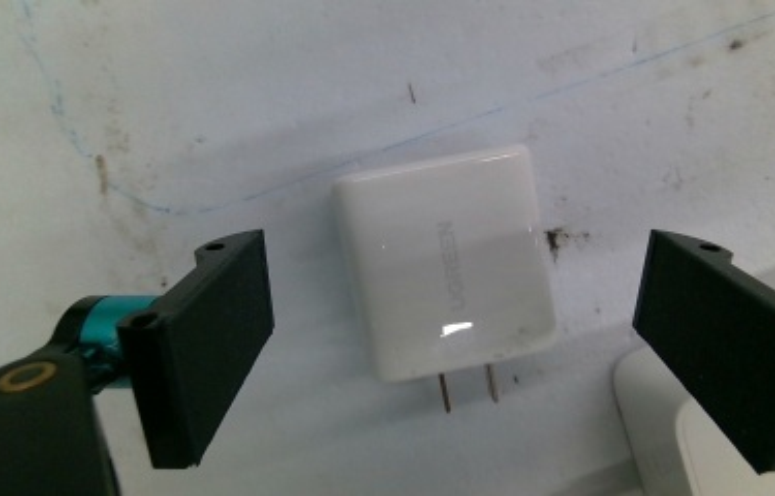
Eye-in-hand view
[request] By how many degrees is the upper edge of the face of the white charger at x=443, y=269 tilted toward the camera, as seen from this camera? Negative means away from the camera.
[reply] 8
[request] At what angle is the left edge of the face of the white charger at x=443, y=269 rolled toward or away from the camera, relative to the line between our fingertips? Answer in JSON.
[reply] {"direction": "toward", "degrees": 3}
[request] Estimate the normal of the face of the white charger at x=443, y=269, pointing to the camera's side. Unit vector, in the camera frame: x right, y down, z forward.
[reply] x=-0.01, y=0.09, z=-1.00
